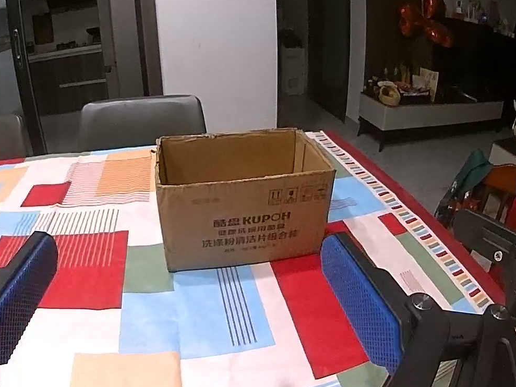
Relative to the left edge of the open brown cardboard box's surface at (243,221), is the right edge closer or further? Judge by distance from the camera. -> Further.
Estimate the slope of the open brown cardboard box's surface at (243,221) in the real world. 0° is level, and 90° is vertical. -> 89°.
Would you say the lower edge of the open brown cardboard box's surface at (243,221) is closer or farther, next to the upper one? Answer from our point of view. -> Farther.
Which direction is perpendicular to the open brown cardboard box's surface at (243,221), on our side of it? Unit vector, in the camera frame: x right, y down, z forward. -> (0.23, 0.56, -0.80)
